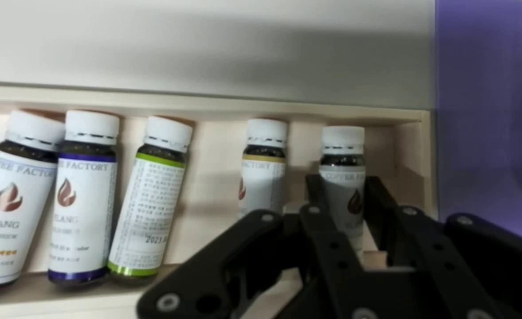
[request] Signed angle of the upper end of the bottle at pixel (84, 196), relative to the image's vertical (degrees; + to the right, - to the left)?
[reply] 8
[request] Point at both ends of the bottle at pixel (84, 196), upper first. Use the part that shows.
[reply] (96, 112) and (72, 286)
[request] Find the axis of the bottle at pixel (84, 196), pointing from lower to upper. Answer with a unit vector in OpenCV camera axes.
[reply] (0.11, -0.99, 0.04)
